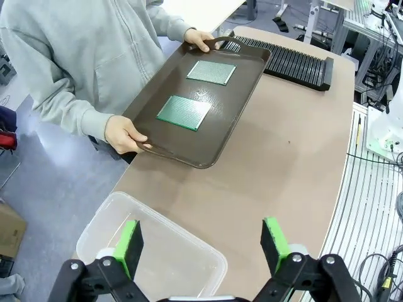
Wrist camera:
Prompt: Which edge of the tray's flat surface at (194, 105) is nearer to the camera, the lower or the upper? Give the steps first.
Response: Normal (right, down, forward): (-0.24, -0.49, -0.84)
Result: the lower edge

